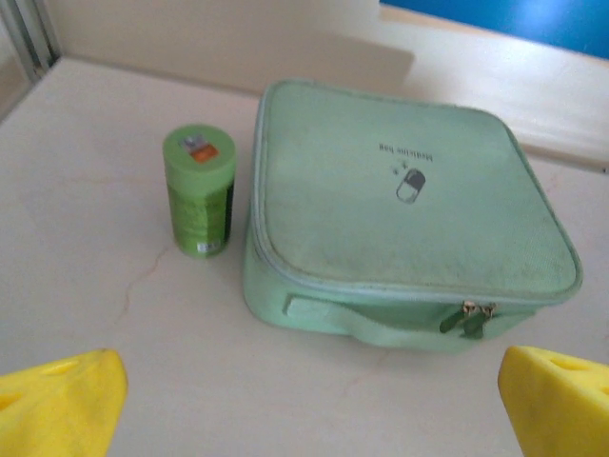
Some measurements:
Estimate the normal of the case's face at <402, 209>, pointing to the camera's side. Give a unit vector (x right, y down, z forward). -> (0.20, -0.58, -0.79)
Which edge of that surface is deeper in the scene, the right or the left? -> right
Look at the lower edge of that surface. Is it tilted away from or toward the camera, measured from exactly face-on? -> toward
